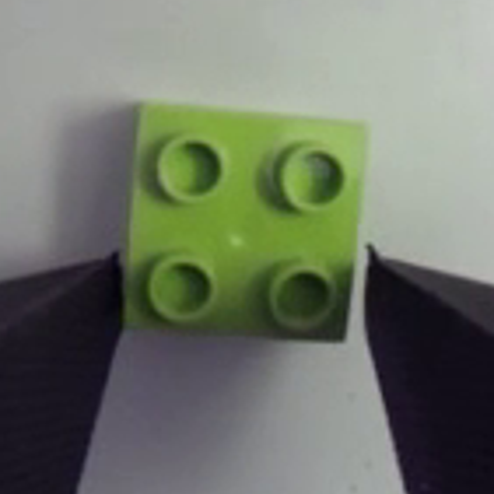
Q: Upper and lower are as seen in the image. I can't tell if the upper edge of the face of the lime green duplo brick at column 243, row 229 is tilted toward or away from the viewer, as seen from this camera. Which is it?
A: toward the viewer
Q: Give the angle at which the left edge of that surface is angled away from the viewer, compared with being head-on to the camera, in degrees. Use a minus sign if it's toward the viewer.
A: -2
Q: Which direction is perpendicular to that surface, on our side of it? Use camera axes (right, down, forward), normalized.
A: (0.03, 0.23, -0.97)
